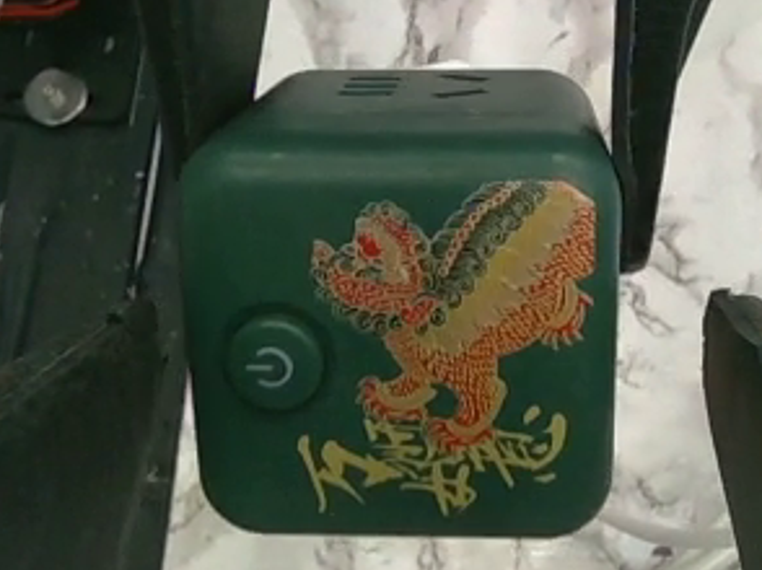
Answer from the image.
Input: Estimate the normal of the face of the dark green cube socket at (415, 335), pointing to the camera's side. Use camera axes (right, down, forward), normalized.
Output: [-0.12, 0.35, -0.93]
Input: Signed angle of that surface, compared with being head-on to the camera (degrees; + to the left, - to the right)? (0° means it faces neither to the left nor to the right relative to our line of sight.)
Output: 6
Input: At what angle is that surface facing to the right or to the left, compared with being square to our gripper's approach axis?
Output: 2° to the left.
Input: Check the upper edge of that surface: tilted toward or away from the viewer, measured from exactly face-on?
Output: Toward the viewer.
